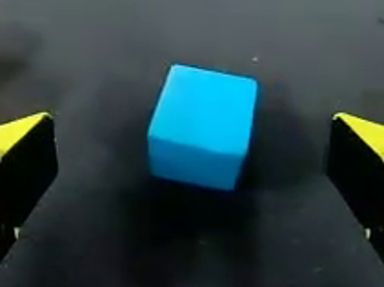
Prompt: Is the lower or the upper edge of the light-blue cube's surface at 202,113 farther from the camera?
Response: upper

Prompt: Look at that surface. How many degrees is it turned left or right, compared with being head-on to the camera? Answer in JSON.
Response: {"direction": "right", "degrees": 4}

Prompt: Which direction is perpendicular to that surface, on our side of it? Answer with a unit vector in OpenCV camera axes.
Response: (0.04, -0.47, -0.88)

